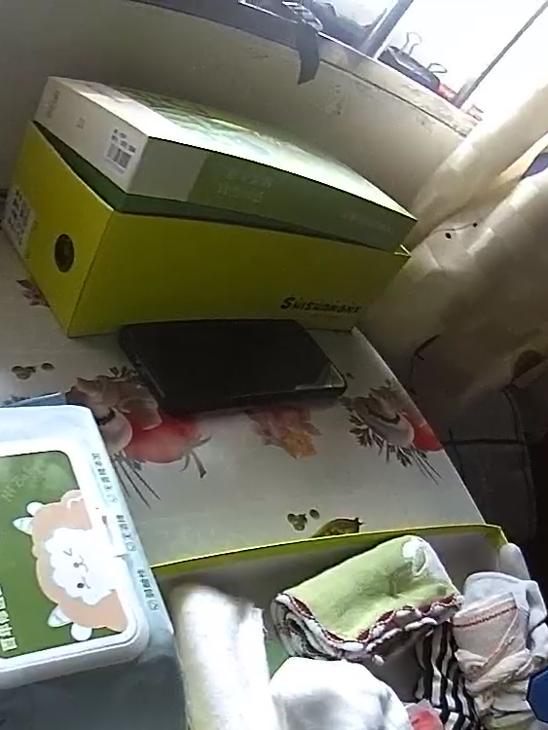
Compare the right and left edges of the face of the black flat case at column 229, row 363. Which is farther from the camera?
The right edge
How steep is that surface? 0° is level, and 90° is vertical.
1 degree
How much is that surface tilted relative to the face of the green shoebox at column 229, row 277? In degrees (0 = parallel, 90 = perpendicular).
90 degrees
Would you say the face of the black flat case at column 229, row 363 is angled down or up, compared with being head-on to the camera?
Up
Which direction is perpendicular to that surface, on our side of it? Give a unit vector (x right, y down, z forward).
(0.48, -0.68, -0.56)
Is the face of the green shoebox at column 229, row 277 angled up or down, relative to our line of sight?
Down
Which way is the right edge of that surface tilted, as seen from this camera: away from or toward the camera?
Away from the camera
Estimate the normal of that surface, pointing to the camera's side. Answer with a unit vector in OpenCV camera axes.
(0.49, 0.73, -0.47)
